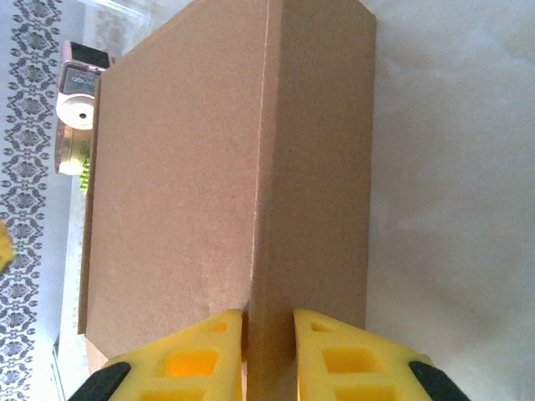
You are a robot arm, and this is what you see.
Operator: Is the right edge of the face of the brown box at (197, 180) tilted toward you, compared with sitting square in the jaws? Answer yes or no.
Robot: Yes
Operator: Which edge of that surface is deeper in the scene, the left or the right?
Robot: The left edge
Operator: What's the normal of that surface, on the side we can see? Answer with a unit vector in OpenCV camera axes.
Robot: x=-0.72, y=-0.05, z=-0.70
